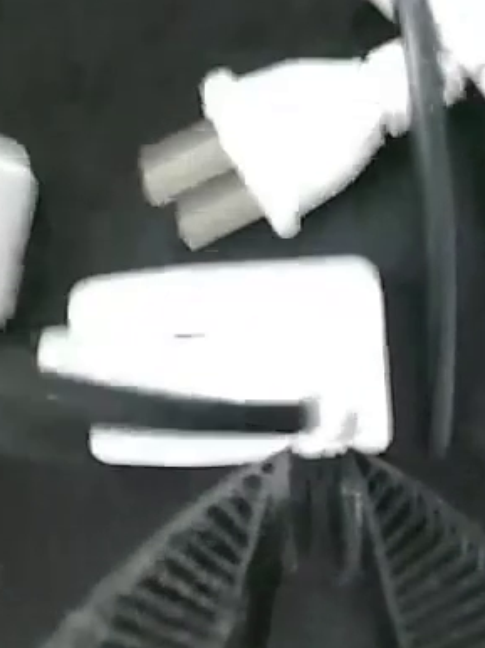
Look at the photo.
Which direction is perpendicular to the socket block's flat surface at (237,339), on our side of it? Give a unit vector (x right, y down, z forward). x=-0.26, y=-0.01, z=-0.96
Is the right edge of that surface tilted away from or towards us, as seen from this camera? Towards.
